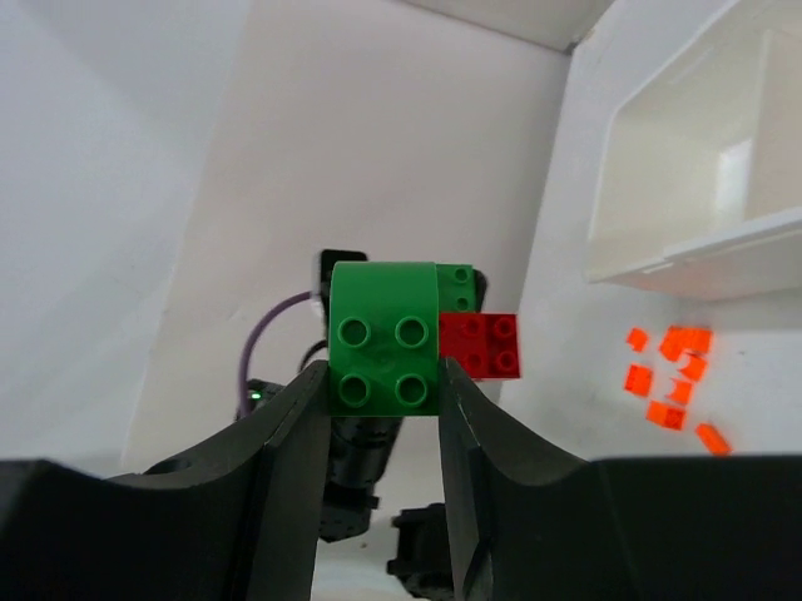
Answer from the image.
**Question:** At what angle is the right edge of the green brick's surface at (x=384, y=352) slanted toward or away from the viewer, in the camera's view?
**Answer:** toward by 2°

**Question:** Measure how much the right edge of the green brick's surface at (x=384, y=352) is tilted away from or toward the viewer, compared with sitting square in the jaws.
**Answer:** 0°

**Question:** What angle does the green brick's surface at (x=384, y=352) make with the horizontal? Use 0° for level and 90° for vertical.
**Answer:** 83°

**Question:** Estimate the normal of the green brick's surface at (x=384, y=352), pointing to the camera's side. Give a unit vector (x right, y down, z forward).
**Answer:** (-0.01, -0.16, -0.99)

